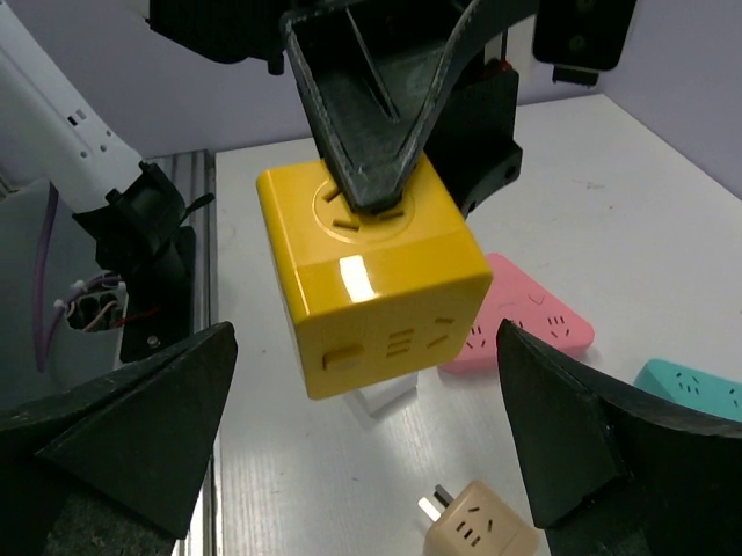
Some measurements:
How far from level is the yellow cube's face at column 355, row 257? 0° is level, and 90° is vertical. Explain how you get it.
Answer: Normal (right, down, forward): (0.02, -0.51, -0.86)
Up: (-0.04, -0.68, -0.73)
Result: 12 degrees
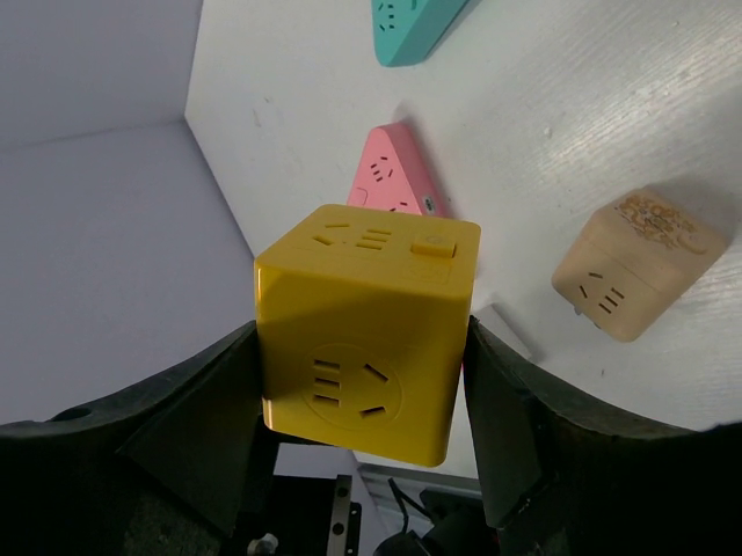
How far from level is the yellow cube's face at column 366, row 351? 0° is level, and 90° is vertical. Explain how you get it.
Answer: Normal (right, down, forward): (-0.25, 0.41, -0.88)
Up: (-0.78, 0.36, -0.52)
Result: 37 degrees
